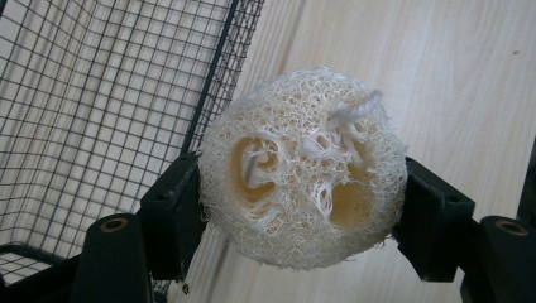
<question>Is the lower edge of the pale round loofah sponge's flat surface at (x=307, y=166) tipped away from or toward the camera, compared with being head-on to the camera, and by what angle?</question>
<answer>5 degrees away</answer>
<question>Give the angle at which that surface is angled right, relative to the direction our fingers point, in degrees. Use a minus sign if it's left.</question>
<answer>-1</answer>
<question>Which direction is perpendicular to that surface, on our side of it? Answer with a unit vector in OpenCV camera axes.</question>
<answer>[-0.02, 0.04, -1.00]</answer>
